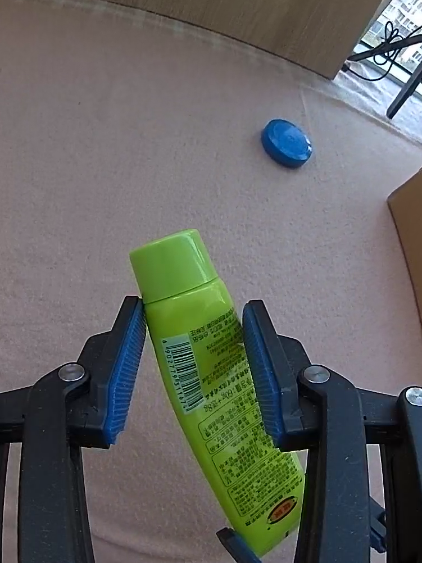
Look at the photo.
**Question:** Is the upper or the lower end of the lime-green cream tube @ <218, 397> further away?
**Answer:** the lower end

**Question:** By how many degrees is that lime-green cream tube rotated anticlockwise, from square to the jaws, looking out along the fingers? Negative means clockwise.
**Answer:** 22

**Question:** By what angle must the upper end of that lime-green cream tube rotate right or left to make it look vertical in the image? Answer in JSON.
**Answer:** {"turn": "right", "degrees": 22}

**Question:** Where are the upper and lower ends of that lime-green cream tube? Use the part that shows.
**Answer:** <157, 239> and <284, 547>

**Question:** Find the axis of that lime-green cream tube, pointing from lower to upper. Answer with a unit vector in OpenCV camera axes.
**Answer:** x=-0.34, y=-0.93, z=-0.12

